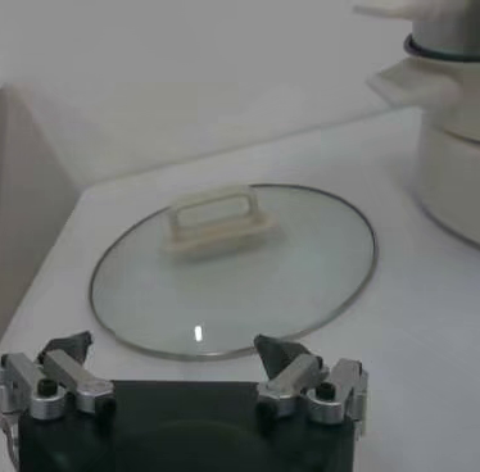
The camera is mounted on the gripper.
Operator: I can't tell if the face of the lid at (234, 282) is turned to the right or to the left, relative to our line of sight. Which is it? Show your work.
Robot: Normal (right, down, forward): (-0.16, -0.83, -0.53)
Result: Left.
